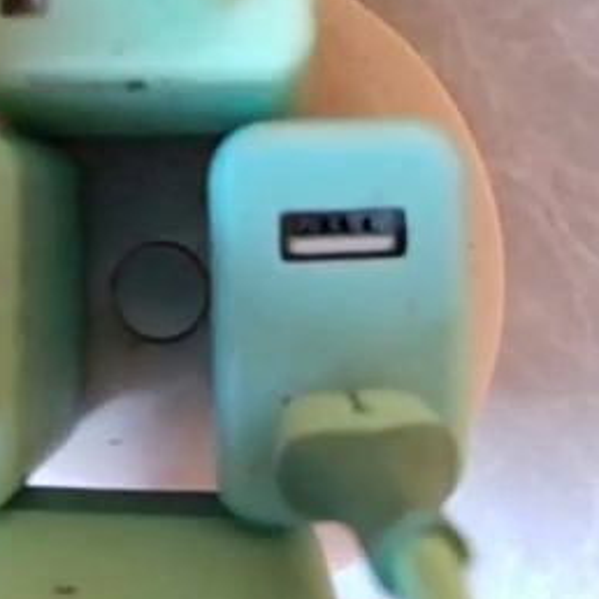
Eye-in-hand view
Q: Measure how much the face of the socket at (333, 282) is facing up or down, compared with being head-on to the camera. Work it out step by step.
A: Normal (right, down, forward): x=0.06, y=0.07, z=-1.00
Result: down by 3 degrees
